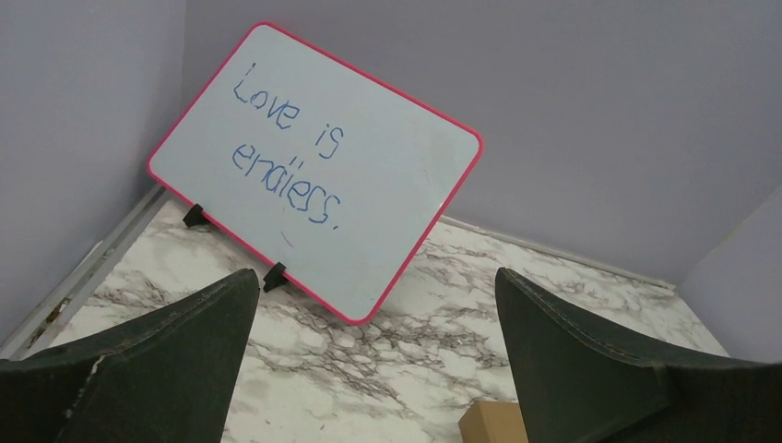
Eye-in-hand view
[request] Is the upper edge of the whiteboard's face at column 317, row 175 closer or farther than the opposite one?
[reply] farther
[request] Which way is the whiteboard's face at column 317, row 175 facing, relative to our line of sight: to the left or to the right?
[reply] left
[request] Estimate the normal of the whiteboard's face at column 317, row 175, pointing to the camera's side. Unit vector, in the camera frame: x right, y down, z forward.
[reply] [-0.16, -0.24, -0.96]
